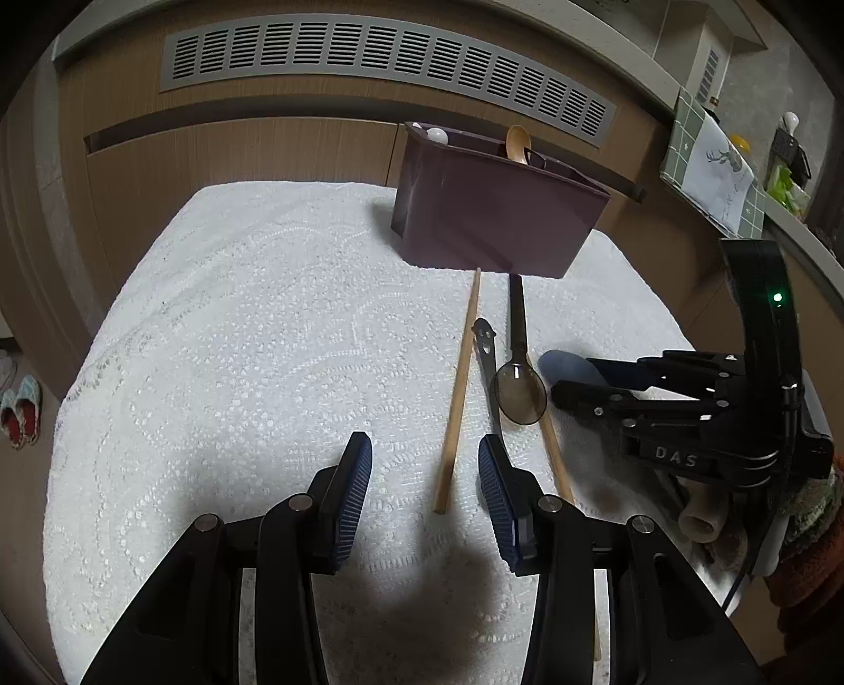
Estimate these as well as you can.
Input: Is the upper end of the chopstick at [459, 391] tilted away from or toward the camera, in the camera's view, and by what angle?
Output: 45 degrees away
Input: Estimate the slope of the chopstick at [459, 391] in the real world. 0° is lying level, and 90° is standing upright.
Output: 0 degrees
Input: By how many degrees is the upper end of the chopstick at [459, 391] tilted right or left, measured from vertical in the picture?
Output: 9 degrees right
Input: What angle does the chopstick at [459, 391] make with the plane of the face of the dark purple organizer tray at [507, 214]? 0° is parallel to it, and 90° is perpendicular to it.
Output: 65 degrees
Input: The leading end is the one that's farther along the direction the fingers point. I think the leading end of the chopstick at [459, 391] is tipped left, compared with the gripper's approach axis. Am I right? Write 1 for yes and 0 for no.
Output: 0
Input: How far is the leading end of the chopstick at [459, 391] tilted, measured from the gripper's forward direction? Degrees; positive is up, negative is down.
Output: 31
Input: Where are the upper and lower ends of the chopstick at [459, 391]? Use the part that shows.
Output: [476, 268] and [438, 513]
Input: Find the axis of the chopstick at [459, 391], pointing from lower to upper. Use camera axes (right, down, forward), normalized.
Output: [0.20, -0.68, 0.70]
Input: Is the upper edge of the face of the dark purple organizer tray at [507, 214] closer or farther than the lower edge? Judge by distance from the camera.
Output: closer
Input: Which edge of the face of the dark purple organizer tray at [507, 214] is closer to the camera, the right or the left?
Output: left
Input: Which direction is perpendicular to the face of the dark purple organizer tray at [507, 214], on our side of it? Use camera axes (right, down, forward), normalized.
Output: [0.23, 0.75, -0.62]
